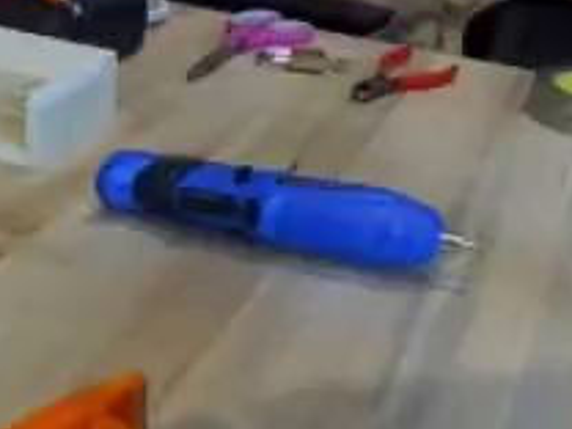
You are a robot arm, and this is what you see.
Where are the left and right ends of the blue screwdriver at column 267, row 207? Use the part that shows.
column 97, row 174 and column 444, row 242
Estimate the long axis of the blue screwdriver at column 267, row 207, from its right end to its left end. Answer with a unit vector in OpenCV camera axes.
x=-0.96, y=-0.20, z=0.21
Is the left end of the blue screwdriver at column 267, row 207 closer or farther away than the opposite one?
farther away
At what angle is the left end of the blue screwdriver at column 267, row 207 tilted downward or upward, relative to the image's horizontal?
11° up
